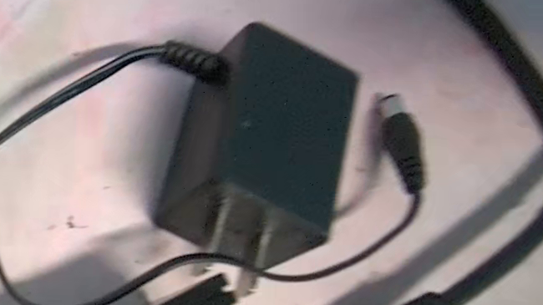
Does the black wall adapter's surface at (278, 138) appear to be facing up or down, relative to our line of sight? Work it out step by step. Normal (right, down, forward): [0.63, -0.44, -0.64]
Result: up
